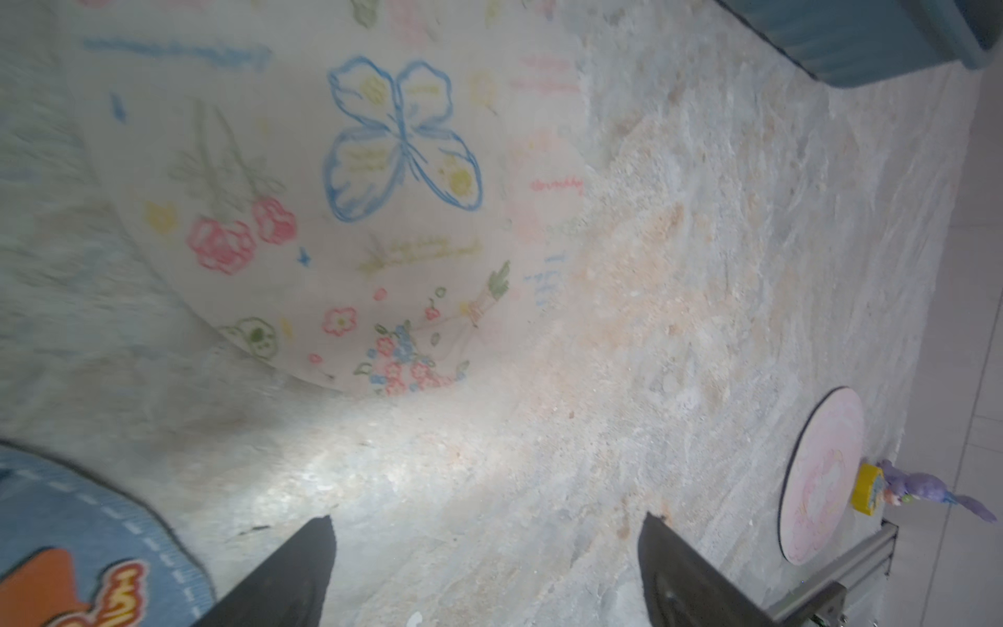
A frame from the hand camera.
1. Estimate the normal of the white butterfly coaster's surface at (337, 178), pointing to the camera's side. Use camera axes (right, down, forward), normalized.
(0.49, 0.13, -0.86)
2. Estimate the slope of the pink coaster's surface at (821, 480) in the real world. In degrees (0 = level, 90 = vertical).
0 degrees
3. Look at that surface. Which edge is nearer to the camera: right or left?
The left edge
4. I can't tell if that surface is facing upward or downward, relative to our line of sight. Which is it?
Downward
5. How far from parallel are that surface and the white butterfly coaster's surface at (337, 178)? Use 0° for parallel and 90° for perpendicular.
1 degree
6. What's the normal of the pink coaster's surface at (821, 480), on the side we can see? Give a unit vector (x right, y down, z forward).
(0.49, 0.13, -0.86)
